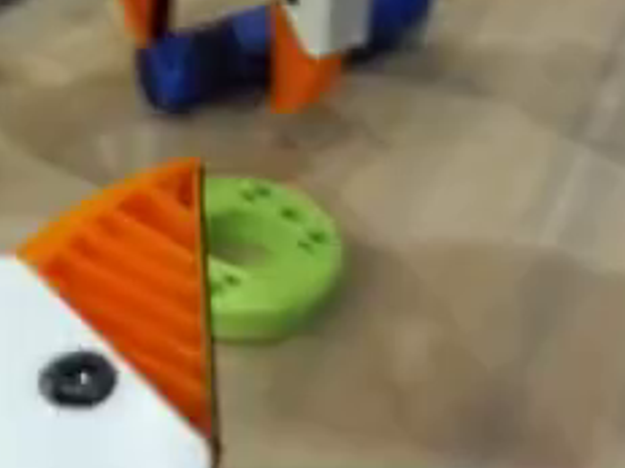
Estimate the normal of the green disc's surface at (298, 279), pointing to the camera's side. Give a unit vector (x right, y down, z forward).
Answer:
[0.13, -0.53, -0.84]
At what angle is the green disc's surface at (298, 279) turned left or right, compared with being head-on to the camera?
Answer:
8° right
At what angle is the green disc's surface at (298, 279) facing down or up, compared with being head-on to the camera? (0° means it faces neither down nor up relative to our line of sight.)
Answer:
30° up
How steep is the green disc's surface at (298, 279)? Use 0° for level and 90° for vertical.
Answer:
18°
